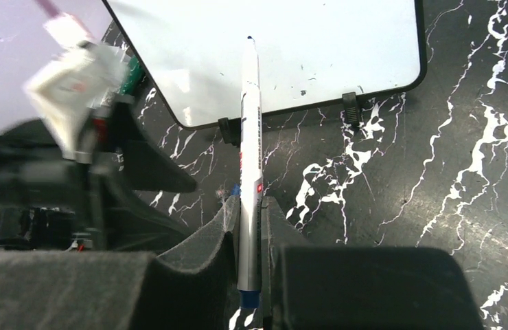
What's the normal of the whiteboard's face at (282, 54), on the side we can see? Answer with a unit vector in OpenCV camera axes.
x=-0.35, y=0.63, z=-0.69
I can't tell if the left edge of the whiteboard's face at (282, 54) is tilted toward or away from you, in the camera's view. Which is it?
away from me
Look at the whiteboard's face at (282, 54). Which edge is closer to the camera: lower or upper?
the upper edge
